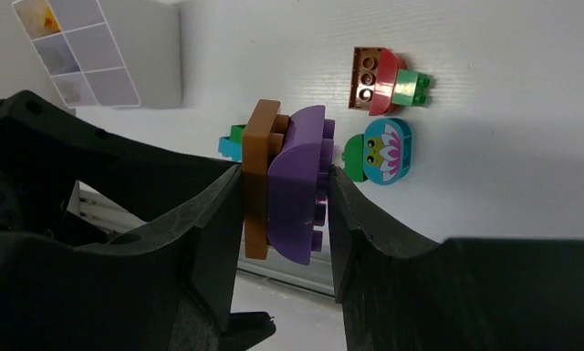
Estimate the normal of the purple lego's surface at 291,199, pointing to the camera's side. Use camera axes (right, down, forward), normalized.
x=-0.14, y=0.59, z=-0.80
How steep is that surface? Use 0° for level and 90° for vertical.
34 degrees
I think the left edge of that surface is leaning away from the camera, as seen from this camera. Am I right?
yes
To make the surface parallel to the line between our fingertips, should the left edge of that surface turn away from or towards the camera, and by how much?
turn it 6 degrees towards the camera
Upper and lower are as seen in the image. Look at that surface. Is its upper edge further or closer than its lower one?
closer
